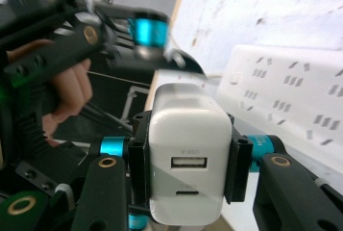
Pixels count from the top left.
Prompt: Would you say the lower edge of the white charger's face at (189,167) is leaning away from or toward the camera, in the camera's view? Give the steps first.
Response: Normal (right, down, forward): x=0.06, y=0.28, z=-0.96
Result: Away from the camera.

